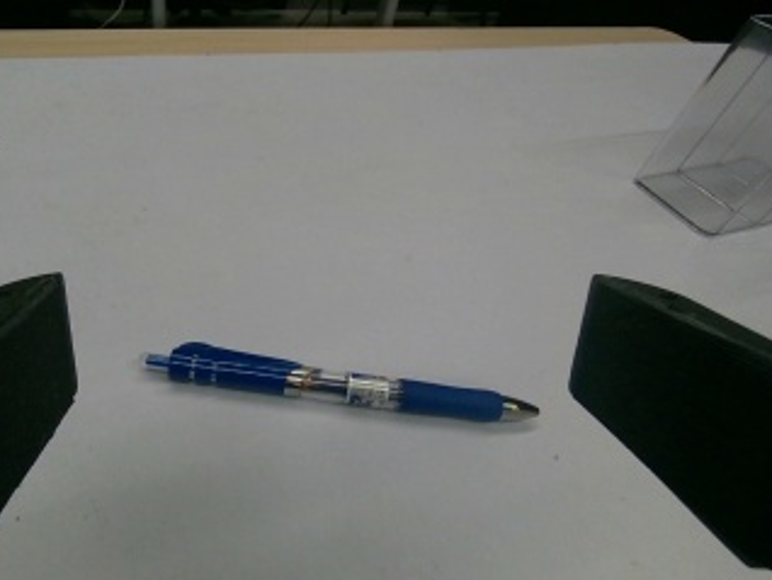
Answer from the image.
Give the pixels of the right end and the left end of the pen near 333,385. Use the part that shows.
537,417 and 144,354
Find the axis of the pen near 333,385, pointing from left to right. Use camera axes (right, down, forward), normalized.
[0.97, 0.16, 0.17]
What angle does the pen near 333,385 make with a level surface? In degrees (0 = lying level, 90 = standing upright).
1 degree
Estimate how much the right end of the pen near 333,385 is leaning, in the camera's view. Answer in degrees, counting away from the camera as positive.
7
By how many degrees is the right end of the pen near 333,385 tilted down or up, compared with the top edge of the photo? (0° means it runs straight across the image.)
Down by 9 degrees
